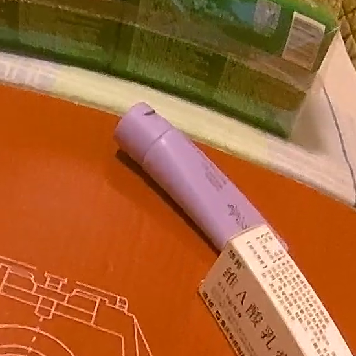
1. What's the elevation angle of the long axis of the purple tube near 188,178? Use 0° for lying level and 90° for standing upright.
9°
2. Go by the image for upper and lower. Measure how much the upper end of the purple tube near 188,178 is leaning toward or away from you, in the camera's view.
away from me by 7°
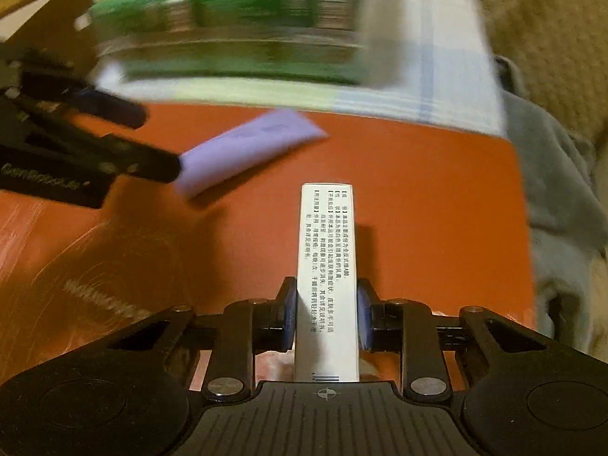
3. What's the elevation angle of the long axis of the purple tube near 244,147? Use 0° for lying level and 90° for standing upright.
10°
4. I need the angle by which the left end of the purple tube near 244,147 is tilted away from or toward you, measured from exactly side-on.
toward me by 24°
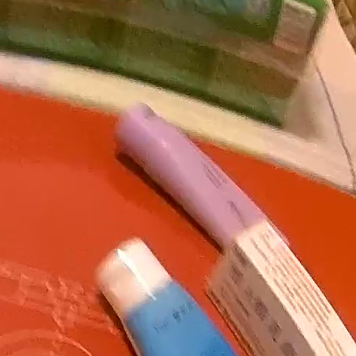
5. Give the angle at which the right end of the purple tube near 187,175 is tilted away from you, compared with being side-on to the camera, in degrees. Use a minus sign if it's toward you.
-6
